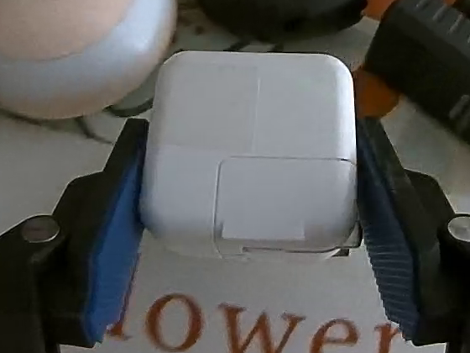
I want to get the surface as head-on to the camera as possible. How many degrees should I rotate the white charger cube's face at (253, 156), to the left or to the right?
turn it 1 deg to the right

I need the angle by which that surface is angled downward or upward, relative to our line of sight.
18 deg upward

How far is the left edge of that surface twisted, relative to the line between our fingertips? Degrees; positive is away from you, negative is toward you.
1

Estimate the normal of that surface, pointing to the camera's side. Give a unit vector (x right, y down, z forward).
[-0.04, -0.28, -0.96]

